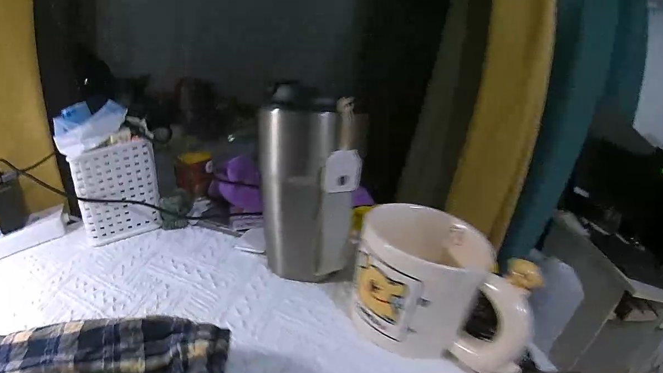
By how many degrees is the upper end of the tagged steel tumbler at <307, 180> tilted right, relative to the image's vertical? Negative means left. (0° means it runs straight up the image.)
0
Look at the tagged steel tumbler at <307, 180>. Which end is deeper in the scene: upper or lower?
lower
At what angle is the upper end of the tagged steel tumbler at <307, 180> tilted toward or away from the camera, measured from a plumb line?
1° away
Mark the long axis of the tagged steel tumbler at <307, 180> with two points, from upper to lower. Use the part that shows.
<306, 80> and <306, 281>
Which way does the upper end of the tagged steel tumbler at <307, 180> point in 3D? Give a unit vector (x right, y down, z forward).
x=0.04, y=-0.95, z=-0.32
